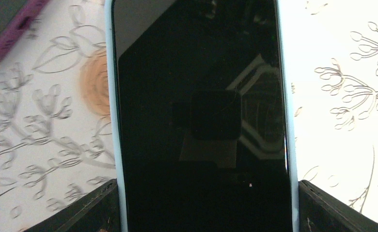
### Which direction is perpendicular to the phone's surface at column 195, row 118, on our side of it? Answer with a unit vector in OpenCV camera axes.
x=-0.08, y=-0.03, z=-1.00

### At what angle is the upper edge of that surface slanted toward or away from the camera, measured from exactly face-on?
1 degree away

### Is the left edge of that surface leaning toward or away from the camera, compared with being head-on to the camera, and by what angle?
3 degrees away

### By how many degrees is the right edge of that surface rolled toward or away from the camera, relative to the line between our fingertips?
1 degree away

